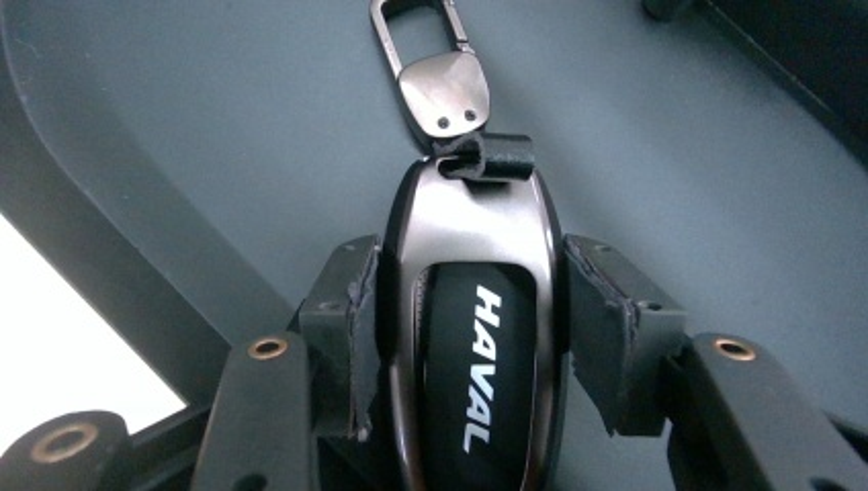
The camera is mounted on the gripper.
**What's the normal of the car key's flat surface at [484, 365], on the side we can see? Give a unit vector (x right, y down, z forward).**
(-0.11, 0.02, -0.99)

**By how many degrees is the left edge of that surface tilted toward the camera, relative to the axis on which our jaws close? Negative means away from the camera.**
-7

